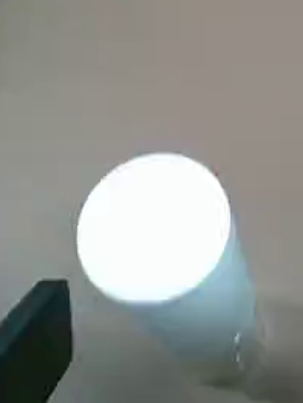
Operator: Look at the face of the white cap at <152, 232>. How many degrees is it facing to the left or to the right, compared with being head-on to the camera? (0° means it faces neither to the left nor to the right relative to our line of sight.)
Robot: Left by 14 degrees.
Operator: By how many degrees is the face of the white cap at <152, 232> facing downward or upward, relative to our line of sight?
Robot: Up by 21 degrees.
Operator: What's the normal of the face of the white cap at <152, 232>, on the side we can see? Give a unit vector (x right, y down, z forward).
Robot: (-0.23, -0.40, -0.89)
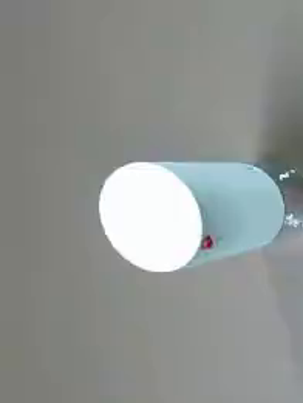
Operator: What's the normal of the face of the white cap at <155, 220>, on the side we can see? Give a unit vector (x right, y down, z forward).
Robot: (-0.52, 0.05, -0.86)
